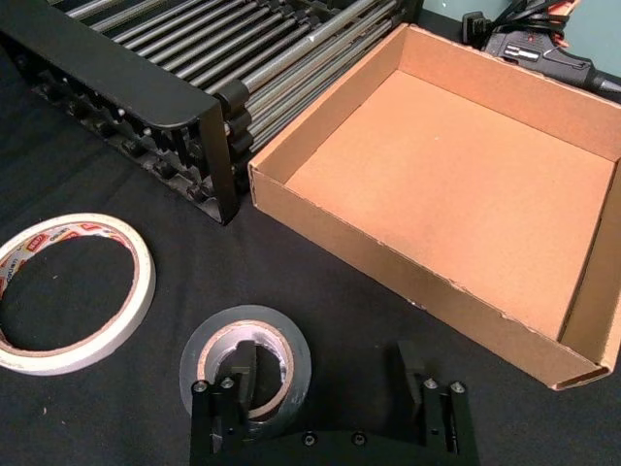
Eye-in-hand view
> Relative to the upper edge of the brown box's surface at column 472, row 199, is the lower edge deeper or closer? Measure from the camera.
closer
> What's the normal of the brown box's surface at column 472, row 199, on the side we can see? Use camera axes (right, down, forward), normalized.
(0.03, -0.55, -0.83)
